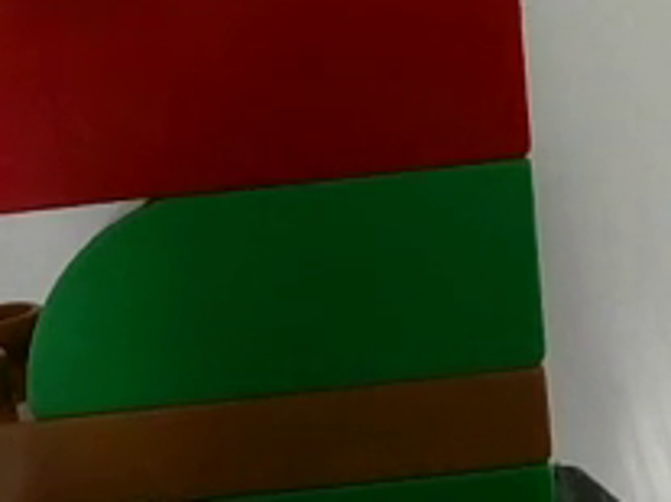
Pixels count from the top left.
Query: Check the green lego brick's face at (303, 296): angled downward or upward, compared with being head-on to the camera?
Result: Down.
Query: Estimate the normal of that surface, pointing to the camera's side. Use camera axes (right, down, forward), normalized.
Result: [-0.02, 0.21, -0.98]
